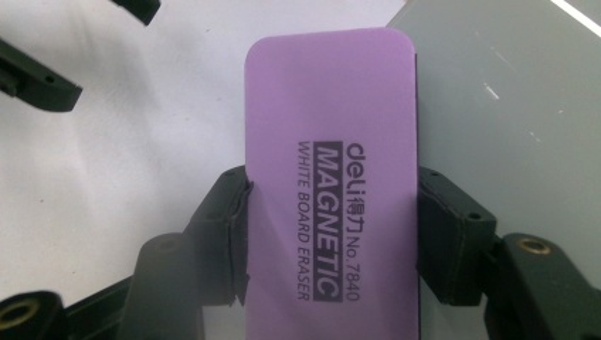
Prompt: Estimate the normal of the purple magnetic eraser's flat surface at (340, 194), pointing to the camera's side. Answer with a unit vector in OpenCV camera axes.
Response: x=-0.15, y=-0.02, z=-0.99

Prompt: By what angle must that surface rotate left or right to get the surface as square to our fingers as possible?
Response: Turn it right by 9 deg

